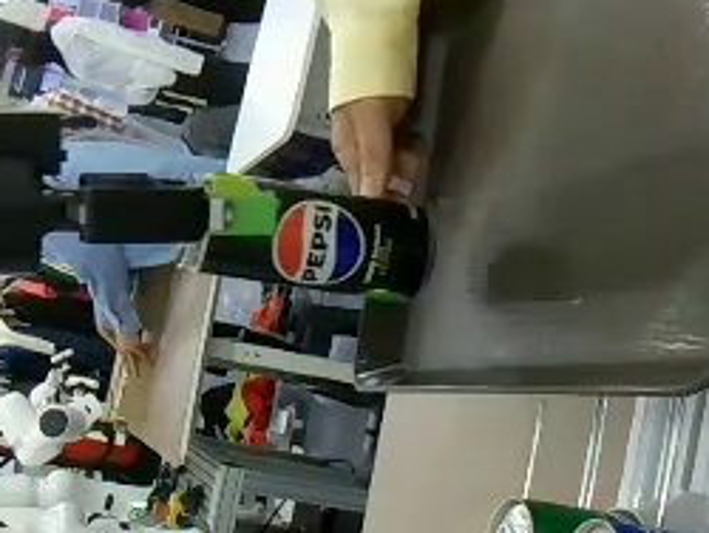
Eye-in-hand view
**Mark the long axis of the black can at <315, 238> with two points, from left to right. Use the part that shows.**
<202, 217> and <429, 260>

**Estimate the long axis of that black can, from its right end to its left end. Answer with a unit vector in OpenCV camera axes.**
[-0.81, -0.15, -0.56]

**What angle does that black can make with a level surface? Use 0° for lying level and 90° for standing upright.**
74 degrees

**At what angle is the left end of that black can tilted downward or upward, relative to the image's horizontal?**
upward by 11 degrees

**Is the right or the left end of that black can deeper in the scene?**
the right end

